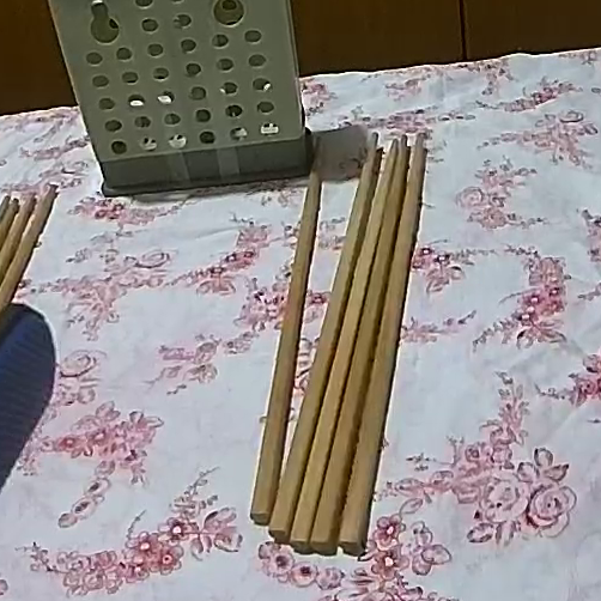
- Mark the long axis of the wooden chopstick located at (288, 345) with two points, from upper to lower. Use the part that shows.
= (318, 165) and (260, 523)
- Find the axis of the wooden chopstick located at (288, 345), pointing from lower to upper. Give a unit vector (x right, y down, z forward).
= x=0.11, y=-0.67, z=0.73
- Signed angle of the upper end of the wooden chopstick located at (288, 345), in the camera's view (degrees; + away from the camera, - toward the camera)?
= 47
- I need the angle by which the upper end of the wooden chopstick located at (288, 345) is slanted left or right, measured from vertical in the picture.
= Right by 9°
